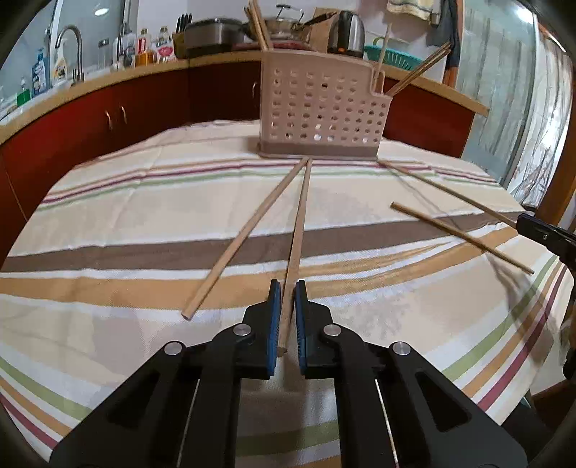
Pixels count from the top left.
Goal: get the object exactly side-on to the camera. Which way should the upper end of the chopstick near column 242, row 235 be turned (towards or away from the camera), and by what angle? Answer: Turn it 48° towards the camera.
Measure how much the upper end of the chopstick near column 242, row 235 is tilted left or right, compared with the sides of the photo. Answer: 37° right.
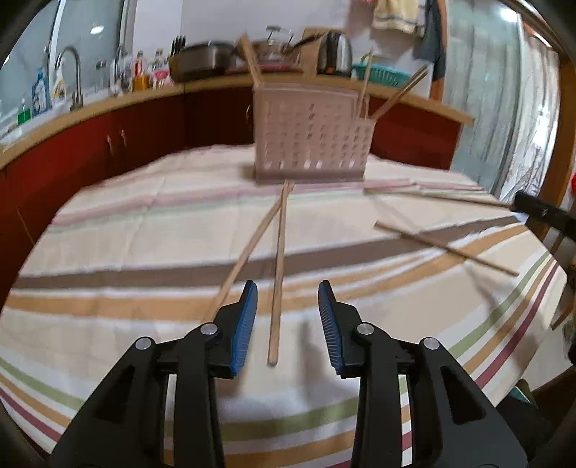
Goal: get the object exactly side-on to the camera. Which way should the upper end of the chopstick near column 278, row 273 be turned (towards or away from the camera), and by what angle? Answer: Turn it 51° towards the camera.
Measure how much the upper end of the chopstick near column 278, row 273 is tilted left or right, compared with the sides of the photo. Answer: 4° right.
